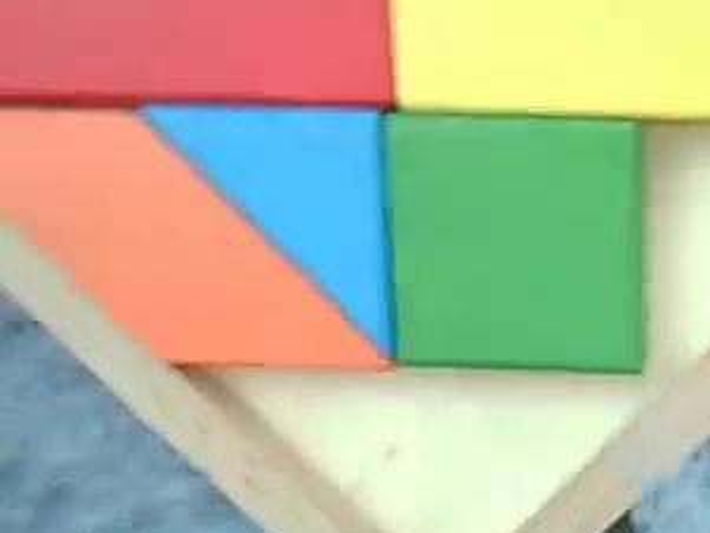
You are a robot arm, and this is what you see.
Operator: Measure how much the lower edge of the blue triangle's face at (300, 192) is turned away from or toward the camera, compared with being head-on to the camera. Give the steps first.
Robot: Normal (right, down, forward): x=-0.40, y=0.09, z=-0.91
Result: 2 deg away
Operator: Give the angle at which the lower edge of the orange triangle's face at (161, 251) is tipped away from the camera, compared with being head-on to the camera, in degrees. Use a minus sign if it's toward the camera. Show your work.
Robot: Normal (right, down, forward): x=-0.39, y=0.10, z=-0.91
Result: 7
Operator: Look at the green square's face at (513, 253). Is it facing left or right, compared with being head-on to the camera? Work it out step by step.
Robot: Normal (right, down, forward): x=-0.39, y=0.09, z=-0.92
Result: left
